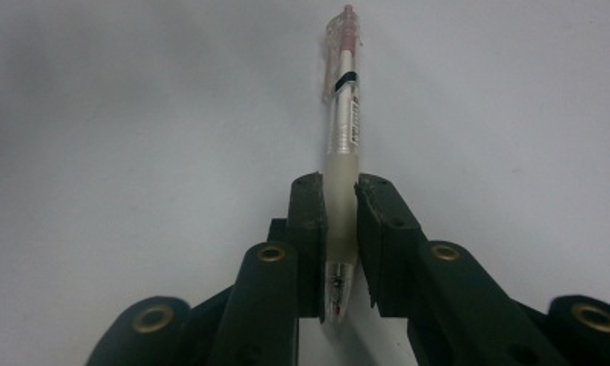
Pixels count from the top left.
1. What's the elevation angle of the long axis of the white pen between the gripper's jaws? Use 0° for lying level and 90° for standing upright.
2 degrees
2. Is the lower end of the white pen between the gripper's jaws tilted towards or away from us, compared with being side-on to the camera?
towards
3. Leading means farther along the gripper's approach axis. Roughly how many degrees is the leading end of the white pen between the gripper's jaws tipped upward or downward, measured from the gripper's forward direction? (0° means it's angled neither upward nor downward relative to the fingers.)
45 degrees up
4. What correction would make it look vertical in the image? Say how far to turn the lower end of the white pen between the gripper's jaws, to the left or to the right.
turn it 1 degree right
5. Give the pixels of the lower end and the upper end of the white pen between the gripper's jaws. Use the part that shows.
column 340, row 322 and column 343, row 5
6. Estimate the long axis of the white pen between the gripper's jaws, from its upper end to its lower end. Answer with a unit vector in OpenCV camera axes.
x=-0.06, y=0.88, z=-0.47
